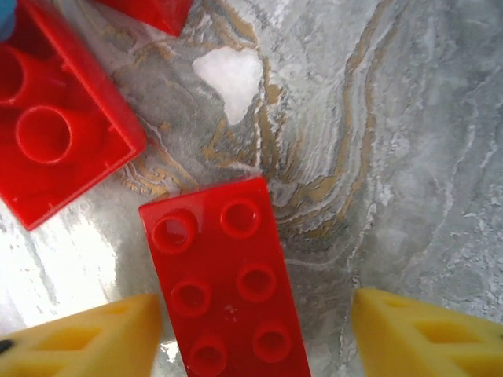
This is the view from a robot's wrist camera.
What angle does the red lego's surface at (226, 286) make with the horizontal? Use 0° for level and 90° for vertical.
1 degree

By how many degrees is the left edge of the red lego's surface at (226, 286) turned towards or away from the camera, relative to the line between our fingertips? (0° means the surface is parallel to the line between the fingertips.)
2 degrees towards

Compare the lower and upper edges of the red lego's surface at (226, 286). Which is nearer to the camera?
upper

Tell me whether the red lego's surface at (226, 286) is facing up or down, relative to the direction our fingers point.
up

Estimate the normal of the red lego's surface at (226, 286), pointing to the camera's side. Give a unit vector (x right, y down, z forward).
[0.04, 0.10, -0.99]

